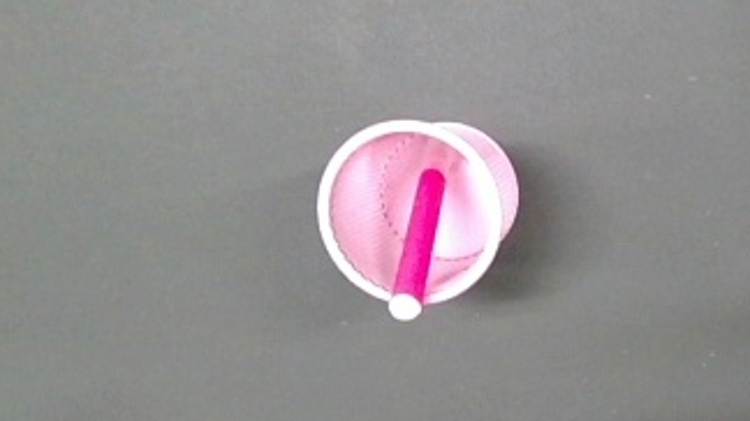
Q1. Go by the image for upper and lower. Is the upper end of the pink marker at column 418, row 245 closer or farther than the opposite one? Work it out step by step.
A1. Ends: upper column 434, row 169; lower column 403, row 321
Axis, lower to upper (right, down, forward): (0.18, -0.68, 0.71)
Result: Farther.

